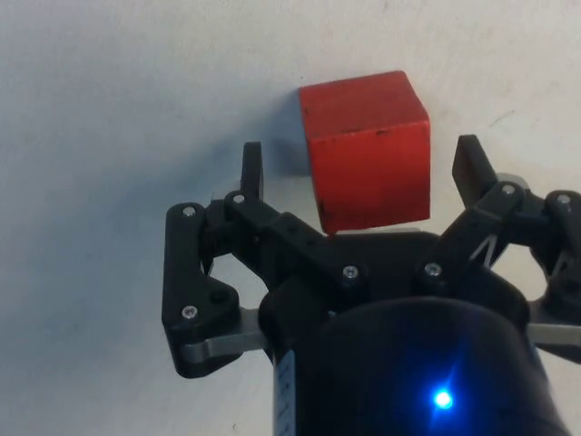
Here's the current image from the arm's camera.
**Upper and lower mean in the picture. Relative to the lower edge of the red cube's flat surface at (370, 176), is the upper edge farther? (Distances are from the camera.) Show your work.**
Normal (right, down, forward): x=0.03, y=0.57, z=-0.82
Result: No

